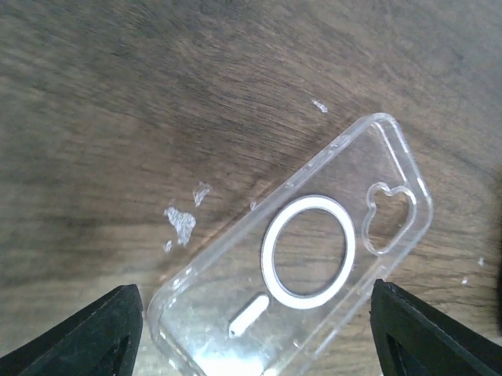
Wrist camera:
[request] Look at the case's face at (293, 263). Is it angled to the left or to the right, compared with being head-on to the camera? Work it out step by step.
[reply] Normal (right, down, forward): [0.44, 0.05, -0.89]
Result: right
